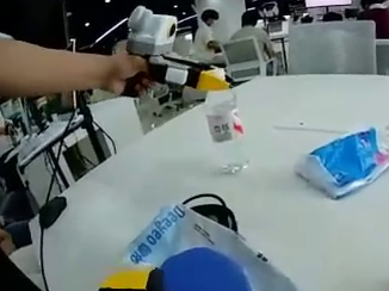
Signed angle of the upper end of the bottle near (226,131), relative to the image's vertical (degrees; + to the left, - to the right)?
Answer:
11
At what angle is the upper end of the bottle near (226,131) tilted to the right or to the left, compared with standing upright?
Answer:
3° right
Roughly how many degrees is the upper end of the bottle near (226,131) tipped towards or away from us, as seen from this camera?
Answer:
19° towards
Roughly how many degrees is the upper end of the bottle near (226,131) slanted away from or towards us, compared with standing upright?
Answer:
1° away
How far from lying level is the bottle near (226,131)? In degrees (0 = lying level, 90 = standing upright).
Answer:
86°
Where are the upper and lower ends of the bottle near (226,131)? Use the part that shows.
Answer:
(219,90) and (234,172)
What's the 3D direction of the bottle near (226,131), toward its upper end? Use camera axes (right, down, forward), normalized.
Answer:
[-0.24, -0.91, -0.34]
